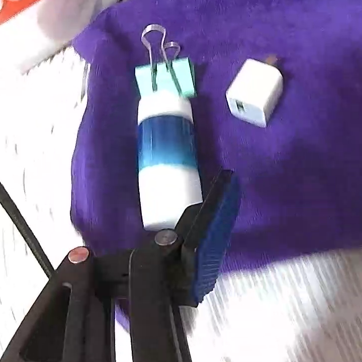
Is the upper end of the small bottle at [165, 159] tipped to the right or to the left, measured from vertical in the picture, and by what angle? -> Left by 2 degrees.
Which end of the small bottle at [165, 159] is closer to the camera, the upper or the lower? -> Lower.
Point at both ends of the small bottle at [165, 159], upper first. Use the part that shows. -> [165, 89] and [170, 229]
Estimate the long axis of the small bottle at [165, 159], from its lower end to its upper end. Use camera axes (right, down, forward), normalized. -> (-0.06, -0.95, 0.31)
